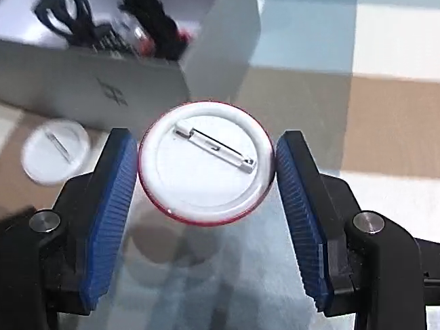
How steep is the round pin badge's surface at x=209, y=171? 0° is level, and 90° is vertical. 15°.
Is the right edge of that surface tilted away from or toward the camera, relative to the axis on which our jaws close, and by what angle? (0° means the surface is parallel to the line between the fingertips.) Toward the camera by 2°.
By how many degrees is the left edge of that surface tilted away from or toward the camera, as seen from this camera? Away from the camera by 1°.
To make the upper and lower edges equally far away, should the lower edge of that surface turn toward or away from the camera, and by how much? Turn it away from the camera by 17°.
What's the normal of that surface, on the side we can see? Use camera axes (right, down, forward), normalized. x=0.00, y=-0.31, z=-0.95
